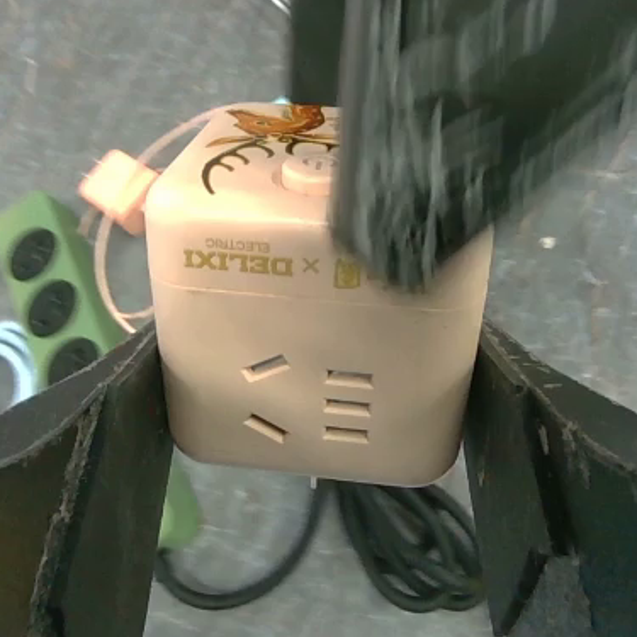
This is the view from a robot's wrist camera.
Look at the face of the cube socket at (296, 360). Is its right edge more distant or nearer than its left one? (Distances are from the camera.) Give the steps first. Normal (right, down, forward): x=-0.15, y=0.55, z=-0.82
Result: Nearer
